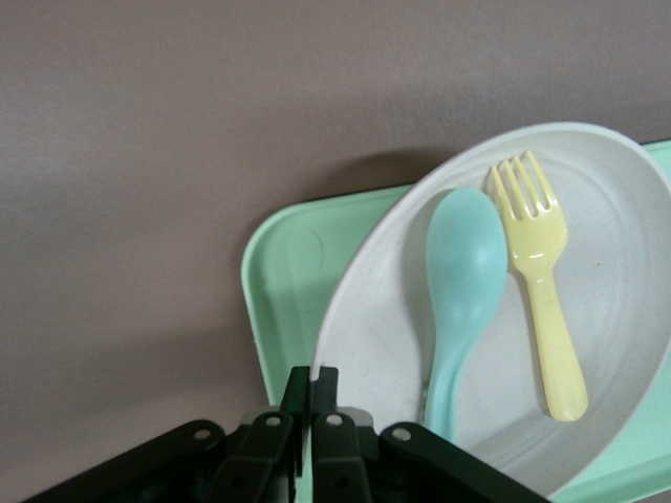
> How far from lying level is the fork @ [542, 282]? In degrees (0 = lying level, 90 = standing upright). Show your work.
Ends: upper [517, 154]; lower [569, 420]
Axis, lower to upper (right, down, forward): [-0.36, -0.85, -0.37]
Up: [0.21, 0.24, -0.95]
Result: 4 deg
